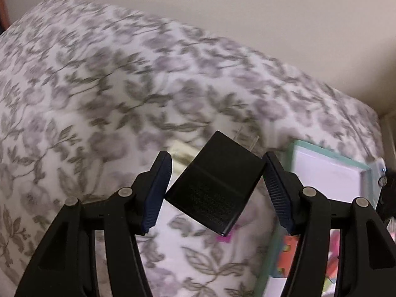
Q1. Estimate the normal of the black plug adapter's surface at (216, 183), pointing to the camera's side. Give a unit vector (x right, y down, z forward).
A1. (-0.01, -0.26, -0.97)

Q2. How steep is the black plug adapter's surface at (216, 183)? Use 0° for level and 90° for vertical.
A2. 10°

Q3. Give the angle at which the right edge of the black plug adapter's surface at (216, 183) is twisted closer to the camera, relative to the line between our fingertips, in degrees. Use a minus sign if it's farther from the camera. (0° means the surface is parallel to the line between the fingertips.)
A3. -3

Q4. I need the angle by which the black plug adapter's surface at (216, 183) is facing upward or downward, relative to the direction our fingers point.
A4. up by 43°

